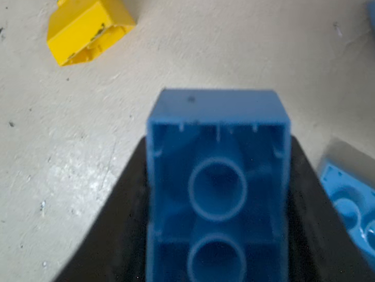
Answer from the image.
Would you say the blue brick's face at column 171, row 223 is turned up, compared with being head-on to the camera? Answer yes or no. no
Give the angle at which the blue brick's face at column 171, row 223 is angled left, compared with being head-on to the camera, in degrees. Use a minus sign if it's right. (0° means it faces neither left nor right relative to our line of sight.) 7
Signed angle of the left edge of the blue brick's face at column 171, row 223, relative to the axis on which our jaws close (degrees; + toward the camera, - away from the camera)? -1
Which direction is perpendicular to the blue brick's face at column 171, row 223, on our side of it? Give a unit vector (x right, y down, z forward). [-0.08, 0.36, -0.93]
